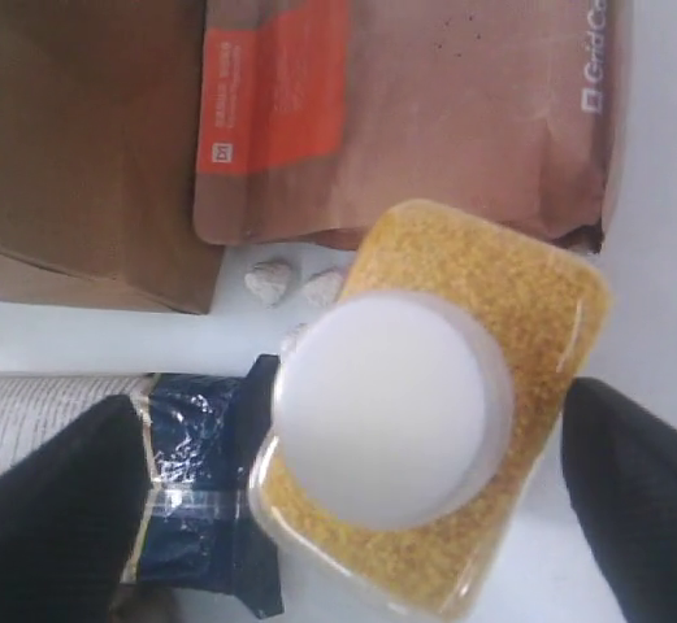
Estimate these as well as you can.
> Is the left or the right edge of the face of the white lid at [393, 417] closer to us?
the right edge
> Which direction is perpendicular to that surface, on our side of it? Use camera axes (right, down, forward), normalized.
x=-0.29, y=-0.16, z=-0.94
